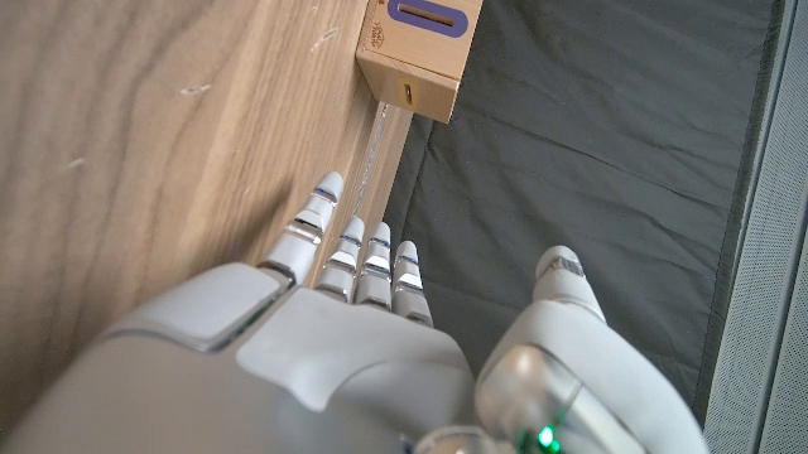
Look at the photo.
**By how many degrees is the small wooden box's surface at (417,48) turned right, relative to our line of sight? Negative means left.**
-1

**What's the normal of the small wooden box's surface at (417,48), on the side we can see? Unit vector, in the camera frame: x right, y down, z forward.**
(-0.05, 0.08, -1.00)

